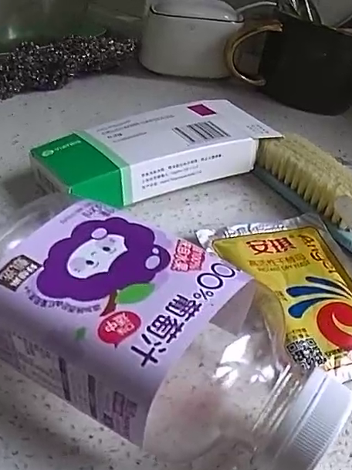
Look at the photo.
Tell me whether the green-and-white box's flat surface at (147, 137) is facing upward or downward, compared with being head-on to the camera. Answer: up
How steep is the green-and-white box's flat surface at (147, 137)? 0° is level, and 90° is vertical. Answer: 3°
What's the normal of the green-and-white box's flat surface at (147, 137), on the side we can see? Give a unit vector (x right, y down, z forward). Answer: (0.05, -0.76, -0.65)
